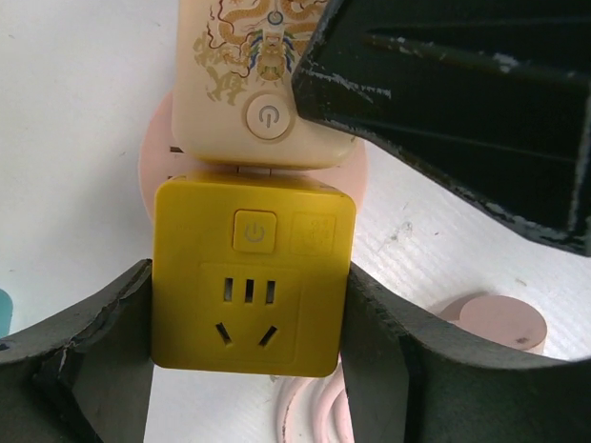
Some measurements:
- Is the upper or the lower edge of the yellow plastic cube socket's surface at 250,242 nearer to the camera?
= Upper
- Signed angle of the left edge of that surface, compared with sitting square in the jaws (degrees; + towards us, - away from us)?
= -1
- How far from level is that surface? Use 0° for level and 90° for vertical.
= 2 degrees
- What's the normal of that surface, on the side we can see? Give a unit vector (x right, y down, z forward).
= x=0.09, y=0.13, z=-0.99
